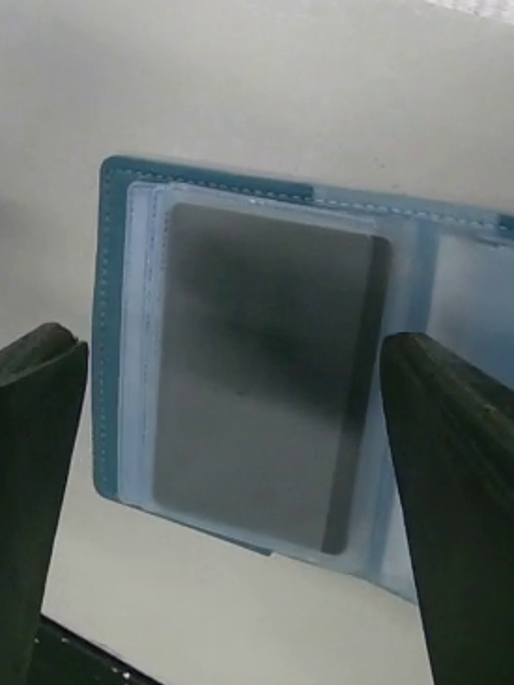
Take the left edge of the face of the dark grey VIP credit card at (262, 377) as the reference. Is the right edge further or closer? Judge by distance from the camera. Closer
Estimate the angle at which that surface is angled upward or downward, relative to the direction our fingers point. Upward by 36°
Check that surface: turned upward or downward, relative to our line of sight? Downward
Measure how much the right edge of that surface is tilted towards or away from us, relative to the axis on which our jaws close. Towards us by 22°
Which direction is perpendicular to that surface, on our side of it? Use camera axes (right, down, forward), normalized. x=-0.35, y=0.33, z=-0.87
